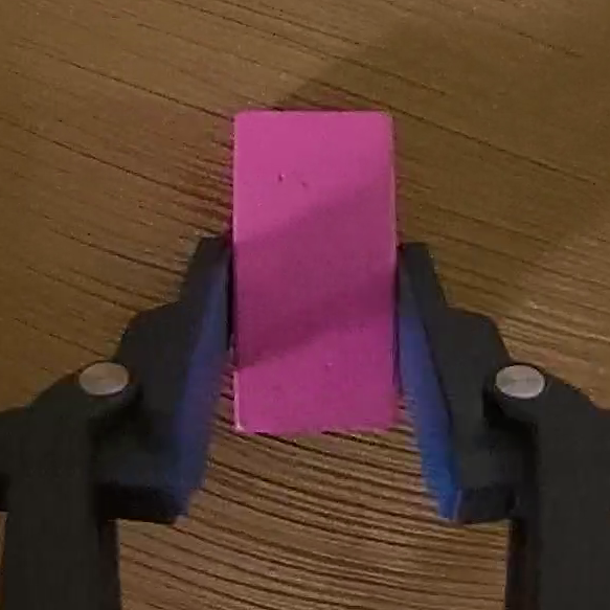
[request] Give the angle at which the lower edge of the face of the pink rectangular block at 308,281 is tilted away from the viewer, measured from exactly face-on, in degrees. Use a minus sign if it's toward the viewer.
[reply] 5
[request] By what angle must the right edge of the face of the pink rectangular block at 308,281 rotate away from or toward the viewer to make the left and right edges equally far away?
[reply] turn it 2 degrees toward the viewer
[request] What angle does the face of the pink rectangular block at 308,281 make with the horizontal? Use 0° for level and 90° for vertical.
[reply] 4 degrees
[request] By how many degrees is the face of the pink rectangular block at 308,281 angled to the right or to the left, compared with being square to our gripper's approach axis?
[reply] 3 degrees right
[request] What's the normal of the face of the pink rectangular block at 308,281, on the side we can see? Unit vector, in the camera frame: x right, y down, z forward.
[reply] [0.04, 0.12, -0.99]
